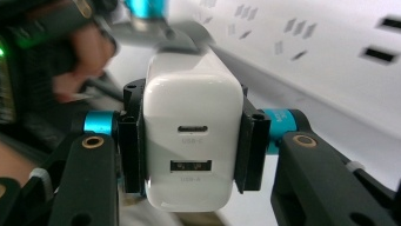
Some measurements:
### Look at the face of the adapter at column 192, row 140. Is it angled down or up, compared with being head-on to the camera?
down

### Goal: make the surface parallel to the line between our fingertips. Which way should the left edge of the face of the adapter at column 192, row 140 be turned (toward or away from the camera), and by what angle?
turn it 2 degrees toward the camera

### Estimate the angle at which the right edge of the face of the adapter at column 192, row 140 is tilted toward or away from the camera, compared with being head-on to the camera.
7 degrees away

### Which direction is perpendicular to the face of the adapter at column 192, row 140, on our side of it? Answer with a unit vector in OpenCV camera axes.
x=0.14, y=0.41, z=-0.90

